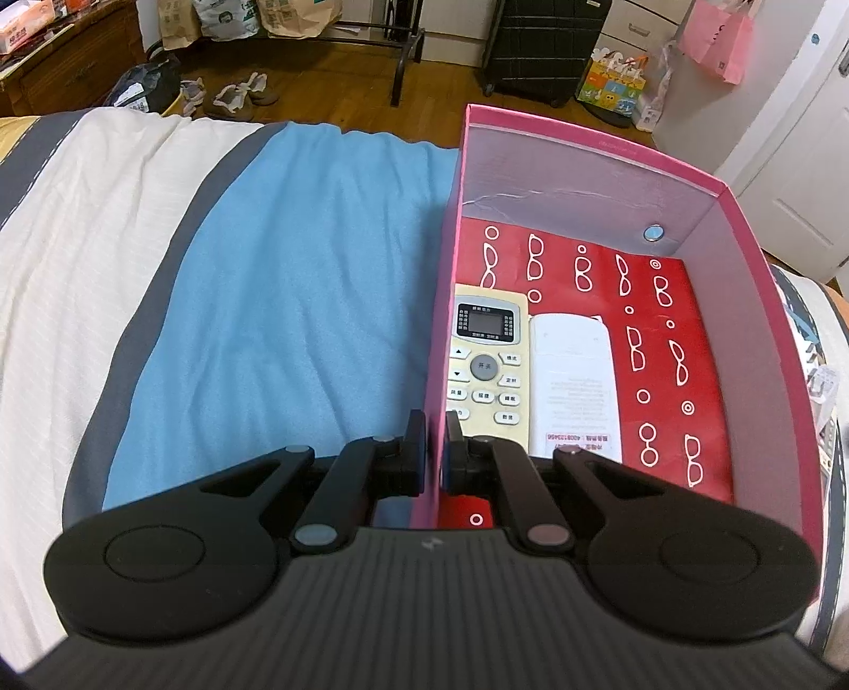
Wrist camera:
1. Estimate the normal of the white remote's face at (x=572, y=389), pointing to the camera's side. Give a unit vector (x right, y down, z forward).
x=0.15, y=-0.47, z=-0.87
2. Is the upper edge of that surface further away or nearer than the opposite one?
further away
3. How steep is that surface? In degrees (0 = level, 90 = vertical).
2 deg
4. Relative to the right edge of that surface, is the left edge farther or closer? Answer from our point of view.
closer
